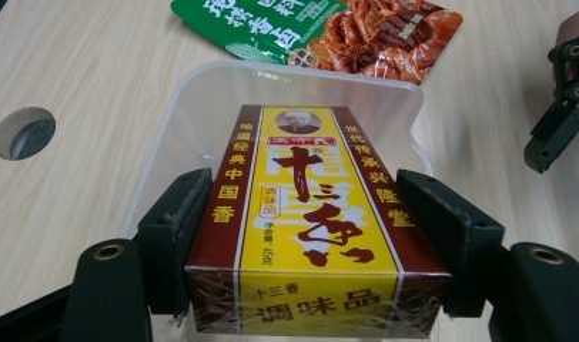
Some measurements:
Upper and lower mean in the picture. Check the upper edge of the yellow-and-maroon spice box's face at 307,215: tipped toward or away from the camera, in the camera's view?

away from the camera

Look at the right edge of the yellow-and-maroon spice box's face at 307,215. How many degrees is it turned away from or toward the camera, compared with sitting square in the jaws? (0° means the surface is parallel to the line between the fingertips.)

away from the camera by 1°

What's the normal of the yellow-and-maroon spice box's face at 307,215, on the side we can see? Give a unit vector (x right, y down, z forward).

x=0.05, y=-0.82, z=-0.57

